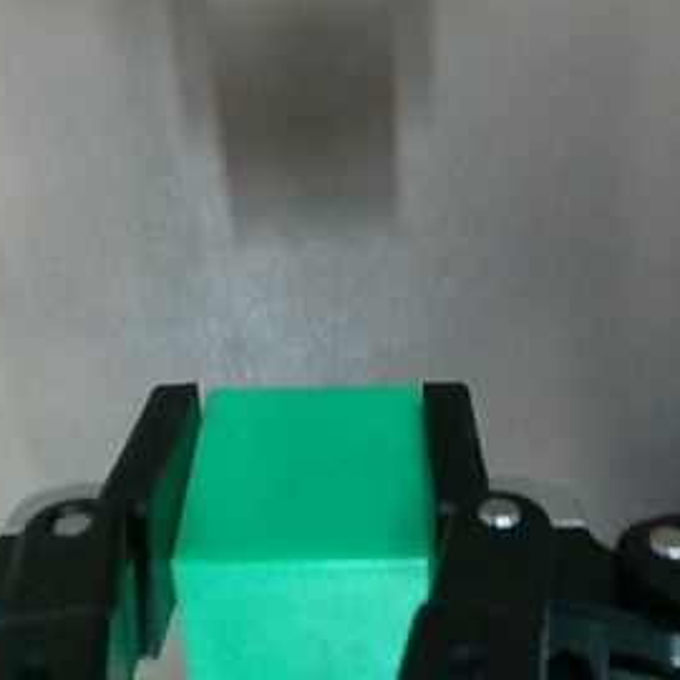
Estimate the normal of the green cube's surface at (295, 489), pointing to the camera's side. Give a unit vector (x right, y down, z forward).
[-0.05, -0.79, -0.61]
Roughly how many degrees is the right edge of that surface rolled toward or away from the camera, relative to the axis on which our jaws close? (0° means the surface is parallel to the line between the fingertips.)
Toward by 1 degree.
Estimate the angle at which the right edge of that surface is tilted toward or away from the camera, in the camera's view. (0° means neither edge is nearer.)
Toward by 6 degrees.
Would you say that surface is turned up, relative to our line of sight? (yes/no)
Yes.
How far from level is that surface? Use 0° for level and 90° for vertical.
89 degrees.
